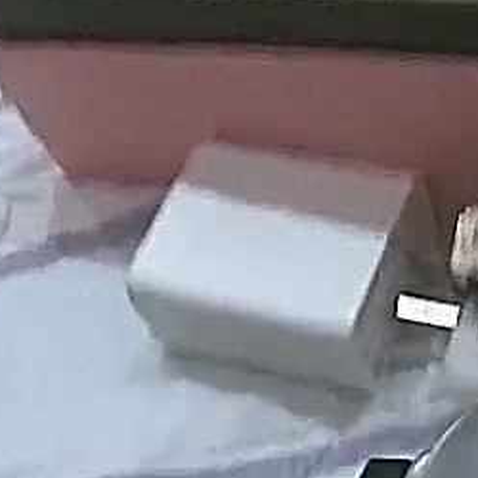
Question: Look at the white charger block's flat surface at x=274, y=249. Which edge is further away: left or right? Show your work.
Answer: Normal (right, down, forward): [-0.33, -0.57, -0.75]
Result: the left edge

